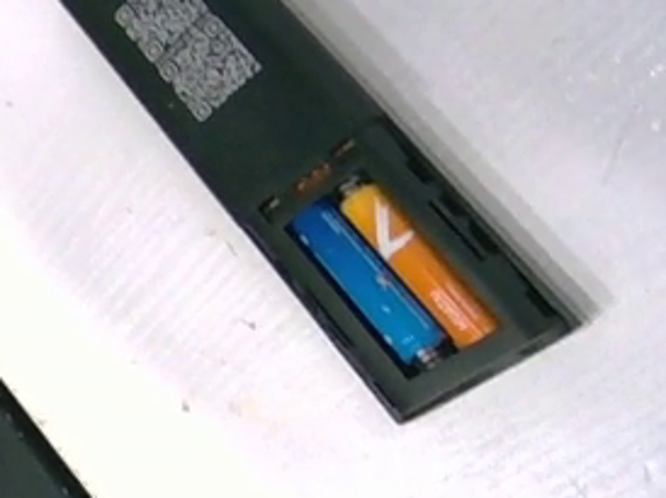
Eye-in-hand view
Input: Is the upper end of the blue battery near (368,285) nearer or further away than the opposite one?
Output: Further away
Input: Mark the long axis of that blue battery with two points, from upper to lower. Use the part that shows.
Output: (305,210) and (435,363)
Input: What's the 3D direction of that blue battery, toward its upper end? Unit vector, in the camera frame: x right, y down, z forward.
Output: (-0.58, -0.78, 0.23)
